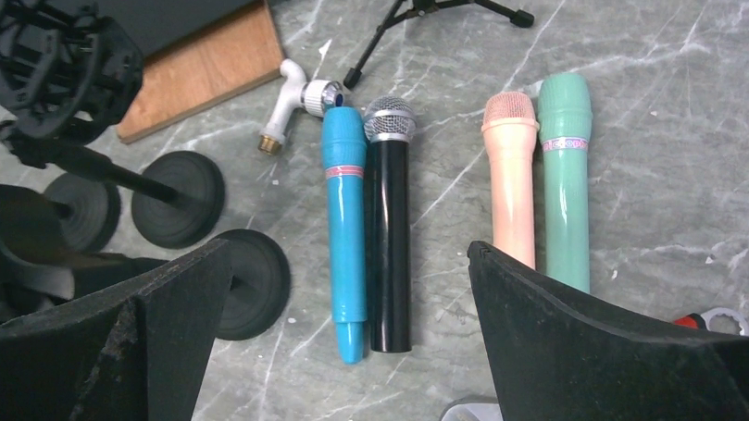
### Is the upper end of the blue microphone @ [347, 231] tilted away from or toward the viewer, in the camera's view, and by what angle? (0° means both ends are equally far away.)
7° away.

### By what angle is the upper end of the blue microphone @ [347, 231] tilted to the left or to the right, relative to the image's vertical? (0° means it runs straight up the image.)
3° left.

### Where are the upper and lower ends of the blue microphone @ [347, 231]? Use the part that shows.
[341, 106] and [353, 363]

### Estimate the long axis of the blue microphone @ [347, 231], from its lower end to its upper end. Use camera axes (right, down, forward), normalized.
[-0.06, -0.99, 0.16]

